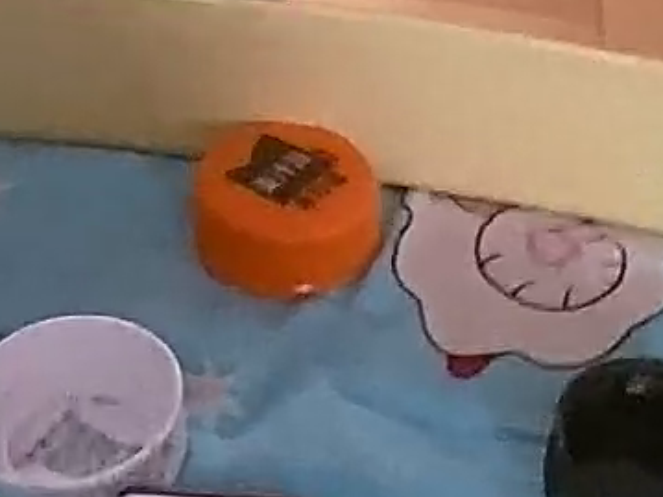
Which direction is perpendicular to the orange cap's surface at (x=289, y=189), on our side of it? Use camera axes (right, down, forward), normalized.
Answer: (0.06, -0.71, -0.70)
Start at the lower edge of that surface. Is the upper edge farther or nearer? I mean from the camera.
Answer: Farther
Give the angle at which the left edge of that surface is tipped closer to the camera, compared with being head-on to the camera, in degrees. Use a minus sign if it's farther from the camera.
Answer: 3
